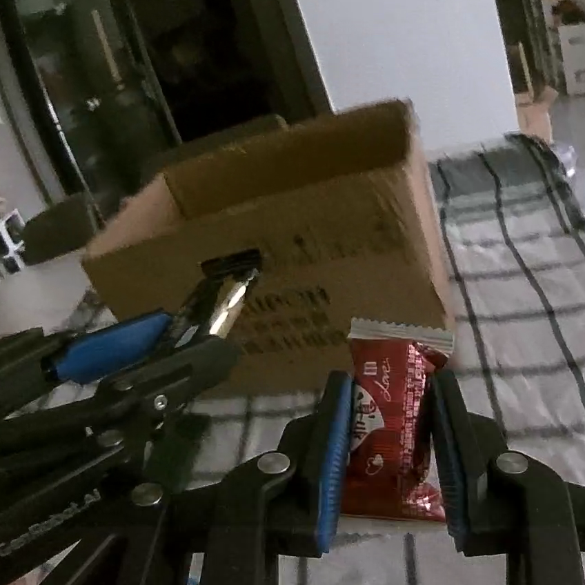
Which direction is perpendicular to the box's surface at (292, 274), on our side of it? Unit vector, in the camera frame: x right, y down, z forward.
(-0.21, 0.64, -0.74)
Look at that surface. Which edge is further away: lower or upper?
the lower edge
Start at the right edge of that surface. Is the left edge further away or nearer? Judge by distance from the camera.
further away
